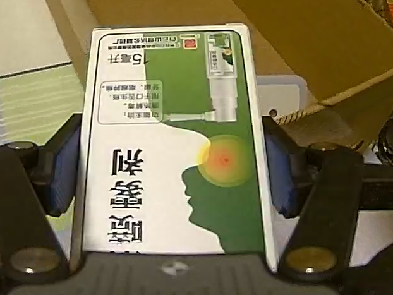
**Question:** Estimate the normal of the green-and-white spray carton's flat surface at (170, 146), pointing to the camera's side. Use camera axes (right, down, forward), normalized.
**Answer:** x=0.00, y=-0.45, z=-0.89

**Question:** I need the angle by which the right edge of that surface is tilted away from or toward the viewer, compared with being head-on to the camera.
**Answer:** toward the viewer by 3°

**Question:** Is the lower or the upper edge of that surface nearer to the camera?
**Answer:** the lower edge

